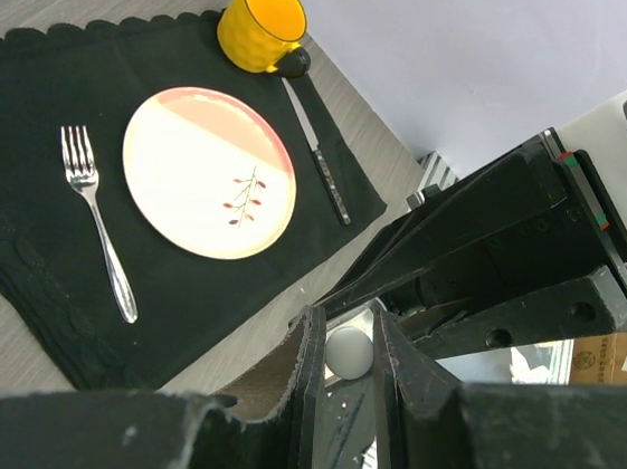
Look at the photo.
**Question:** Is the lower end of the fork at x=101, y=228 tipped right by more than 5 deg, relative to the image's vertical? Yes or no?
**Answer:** Yes.

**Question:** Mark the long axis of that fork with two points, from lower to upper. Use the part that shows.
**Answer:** x=133, y=322 and x=66, y=126

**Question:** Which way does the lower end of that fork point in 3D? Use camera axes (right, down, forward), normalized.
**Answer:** (0.31, 0.95, -0.06)

